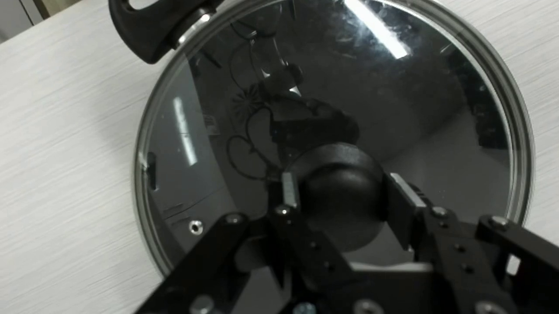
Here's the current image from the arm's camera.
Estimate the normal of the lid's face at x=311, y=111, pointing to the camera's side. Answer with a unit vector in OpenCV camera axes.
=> (-0.07, 0.15, -0.99)
